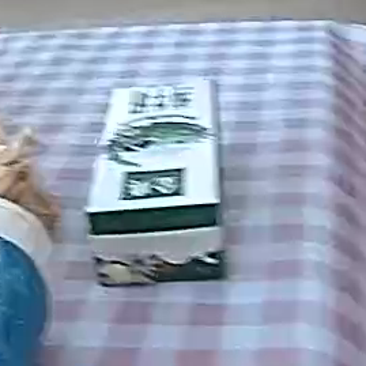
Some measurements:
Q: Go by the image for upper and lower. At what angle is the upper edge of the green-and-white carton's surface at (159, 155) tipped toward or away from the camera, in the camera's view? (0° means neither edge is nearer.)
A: 62° away from the camera
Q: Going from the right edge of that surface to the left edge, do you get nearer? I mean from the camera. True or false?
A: False
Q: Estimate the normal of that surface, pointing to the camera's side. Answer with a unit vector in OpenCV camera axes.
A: x=-0.10, y=-0.86, z=-0.50
